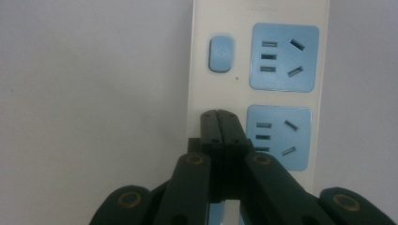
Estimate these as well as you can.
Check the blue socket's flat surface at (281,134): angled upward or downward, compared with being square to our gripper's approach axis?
upward
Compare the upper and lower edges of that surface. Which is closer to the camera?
the upper edge
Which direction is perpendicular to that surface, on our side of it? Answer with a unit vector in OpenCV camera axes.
[-0.02, 0.07, -1.00]
